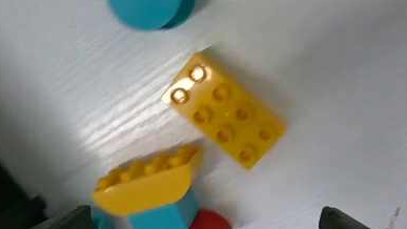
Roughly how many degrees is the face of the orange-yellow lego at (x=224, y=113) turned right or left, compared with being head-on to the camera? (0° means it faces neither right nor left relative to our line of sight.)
left by 8 degrees
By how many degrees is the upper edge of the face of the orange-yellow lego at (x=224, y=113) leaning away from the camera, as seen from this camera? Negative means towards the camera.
-10
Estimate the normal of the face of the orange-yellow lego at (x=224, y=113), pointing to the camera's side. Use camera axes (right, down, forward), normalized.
[-0.19, 0.17, -0.97]
